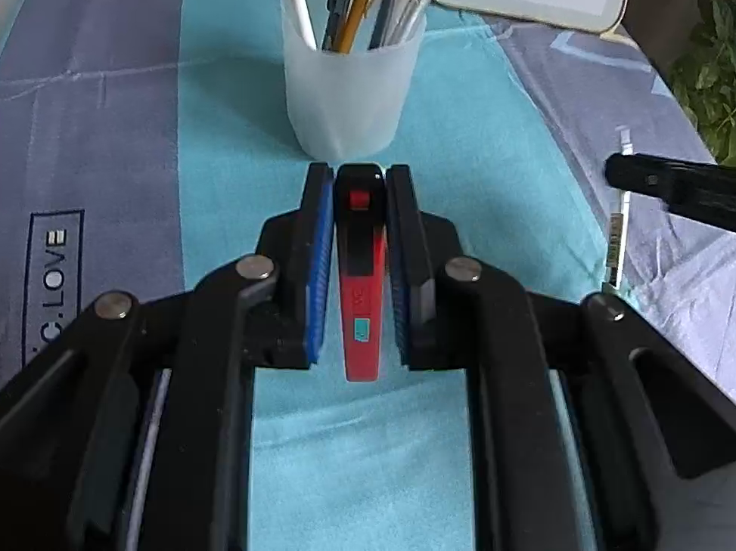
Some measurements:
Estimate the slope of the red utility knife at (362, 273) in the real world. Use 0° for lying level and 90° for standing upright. 62 degrees
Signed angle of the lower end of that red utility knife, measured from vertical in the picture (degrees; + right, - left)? 1
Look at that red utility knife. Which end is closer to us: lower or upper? upper
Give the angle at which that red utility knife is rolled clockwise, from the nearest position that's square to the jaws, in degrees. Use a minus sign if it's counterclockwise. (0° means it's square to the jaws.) -1
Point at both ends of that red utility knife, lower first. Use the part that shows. (364, 382) and (361, 164)
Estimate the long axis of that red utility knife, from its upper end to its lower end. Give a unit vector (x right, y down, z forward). [0.00, 0.71, 0.70]
